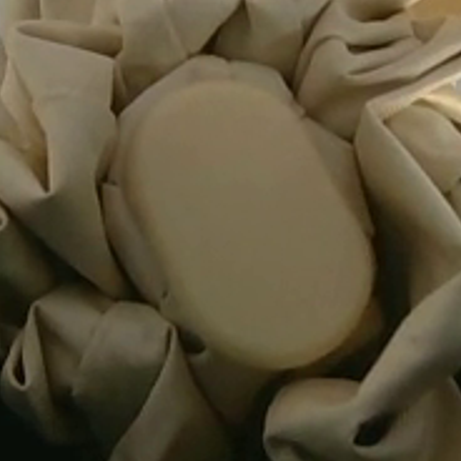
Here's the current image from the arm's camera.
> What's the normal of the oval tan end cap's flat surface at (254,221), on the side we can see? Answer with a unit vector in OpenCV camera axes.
[0.13, -0.24, -0.96]
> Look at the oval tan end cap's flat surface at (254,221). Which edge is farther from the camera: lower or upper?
Upper.
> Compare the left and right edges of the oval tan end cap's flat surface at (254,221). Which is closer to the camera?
Left.
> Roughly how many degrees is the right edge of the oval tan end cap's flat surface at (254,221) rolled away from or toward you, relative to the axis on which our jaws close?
Away by 8 degrees.
